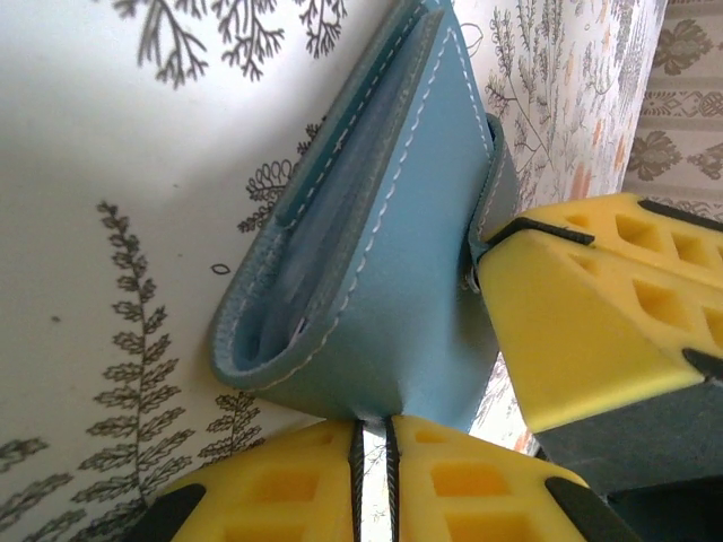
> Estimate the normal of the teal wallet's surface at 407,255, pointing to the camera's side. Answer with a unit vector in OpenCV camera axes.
x=0.82, y=0.18, z=-0.54
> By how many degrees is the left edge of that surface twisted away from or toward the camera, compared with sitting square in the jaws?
56 degrees toward the camera
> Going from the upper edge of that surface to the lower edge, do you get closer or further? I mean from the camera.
further
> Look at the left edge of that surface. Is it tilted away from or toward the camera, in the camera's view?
toward the camera
